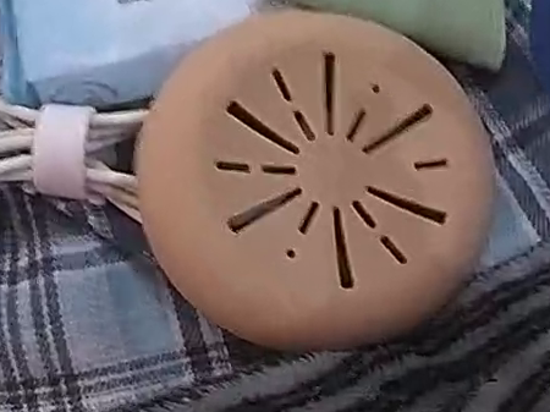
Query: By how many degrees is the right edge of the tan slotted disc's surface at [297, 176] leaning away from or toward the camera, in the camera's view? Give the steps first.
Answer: Normal (right, down, forward): (0.30, -0.25, -0.92)
Result: away by 20 deg
